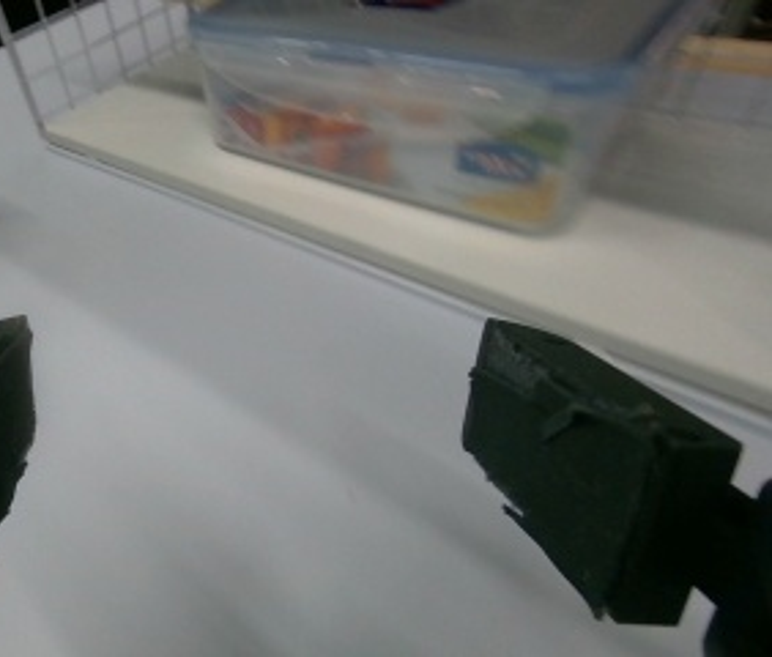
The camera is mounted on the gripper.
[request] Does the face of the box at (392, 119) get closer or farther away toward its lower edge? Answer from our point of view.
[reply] Farther away.
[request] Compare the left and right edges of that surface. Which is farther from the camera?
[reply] Left.
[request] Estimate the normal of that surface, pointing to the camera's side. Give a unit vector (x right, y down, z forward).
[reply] [-0.50, 0.67, -0.55]
